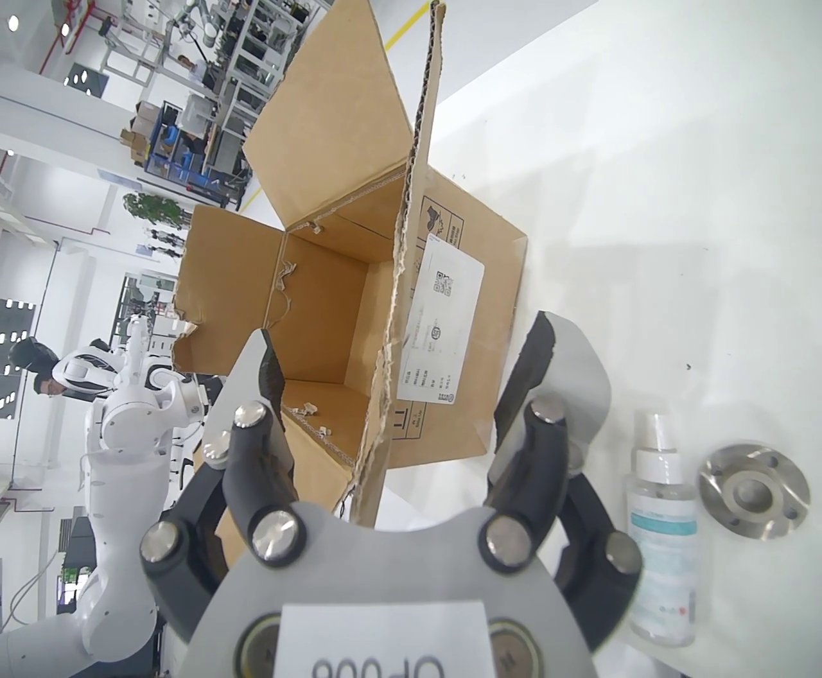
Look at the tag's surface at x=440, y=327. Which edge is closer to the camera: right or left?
The left edge
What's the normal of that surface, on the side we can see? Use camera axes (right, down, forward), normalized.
[0.66, 0.14, -0.74]
